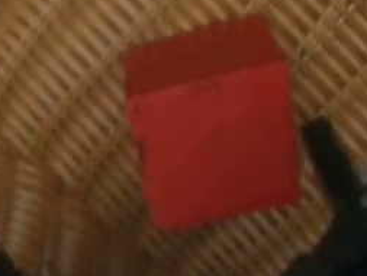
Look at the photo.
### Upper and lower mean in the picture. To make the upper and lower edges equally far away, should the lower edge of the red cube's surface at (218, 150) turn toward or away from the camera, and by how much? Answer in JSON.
{"turn": "toward", "degrees": 23}

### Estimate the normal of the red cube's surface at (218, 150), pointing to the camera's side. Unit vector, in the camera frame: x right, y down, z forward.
[0.06, 0.38, -0.92]

